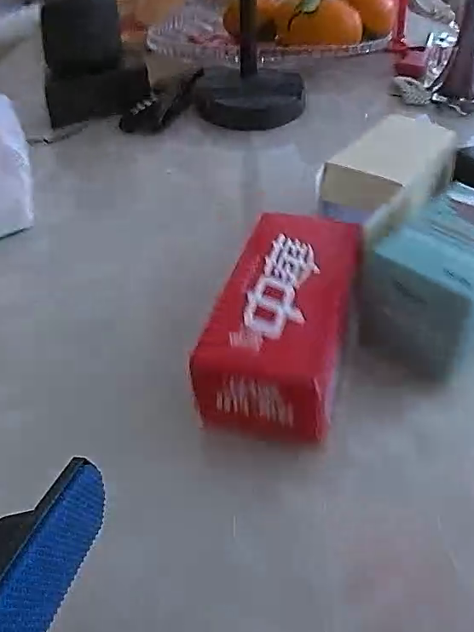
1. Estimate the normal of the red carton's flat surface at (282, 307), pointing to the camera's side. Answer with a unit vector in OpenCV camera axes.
(-0.06, -0.72, -0.69)
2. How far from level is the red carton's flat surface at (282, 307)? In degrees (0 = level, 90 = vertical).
1°
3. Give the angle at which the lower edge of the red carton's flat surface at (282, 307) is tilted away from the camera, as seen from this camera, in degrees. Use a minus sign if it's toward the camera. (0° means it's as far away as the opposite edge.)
-47
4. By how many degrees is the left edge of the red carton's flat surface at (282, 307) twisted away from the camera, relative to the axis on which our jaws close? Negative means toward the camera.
0
